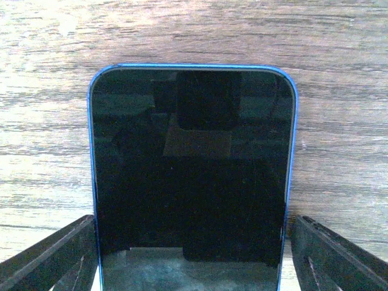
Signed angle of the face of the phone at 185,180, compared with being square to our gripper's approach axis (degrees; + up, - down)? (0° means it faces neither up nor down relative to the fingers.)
15

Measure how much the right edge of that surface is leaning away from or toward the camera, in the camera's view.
2° toward the camera

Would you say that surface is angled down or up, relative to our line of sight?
Down

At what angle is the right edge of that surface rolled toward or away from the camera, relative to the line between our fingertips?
1° away from the camera

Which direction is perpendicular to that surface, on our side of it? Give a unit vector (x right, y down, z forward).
(0.00, 0.18, -0.98)

